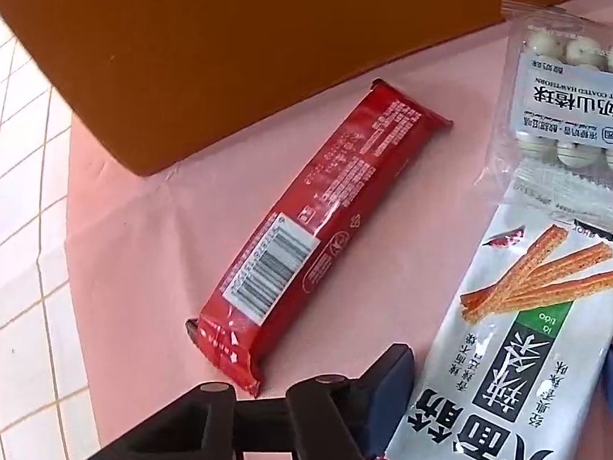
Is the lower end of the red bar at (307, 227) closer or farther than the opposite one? closer
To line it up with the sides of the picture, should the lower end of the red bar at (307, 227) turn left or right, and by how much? turn it right by 35°
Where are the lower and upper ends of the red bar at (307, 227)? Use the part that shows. (213, 369) and (412, 90)
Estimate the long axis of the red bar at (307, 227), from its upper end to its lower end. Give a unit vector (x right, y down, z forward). x=-0.58, y=0.80, z=-0.15
